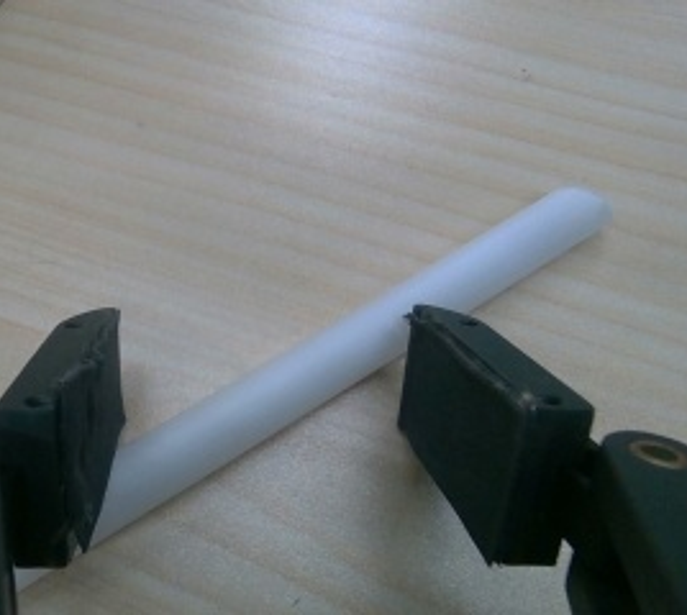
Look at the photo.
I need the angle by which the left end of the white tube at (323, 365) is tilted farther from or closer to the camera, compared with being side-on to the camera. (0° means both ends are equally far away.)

Closer by 25°.

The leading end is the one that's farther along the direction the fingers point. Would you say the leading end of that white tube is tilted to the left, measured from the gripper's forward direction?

No.

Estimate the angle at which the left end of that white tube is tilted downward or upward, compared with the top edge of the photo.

Down by 32°.

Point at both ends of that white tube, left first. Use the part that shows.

(80, 517) and (596, 193)

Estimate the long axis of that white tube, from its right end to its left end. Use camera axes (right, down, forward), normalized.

(-0.77, 0.48, -0.41)

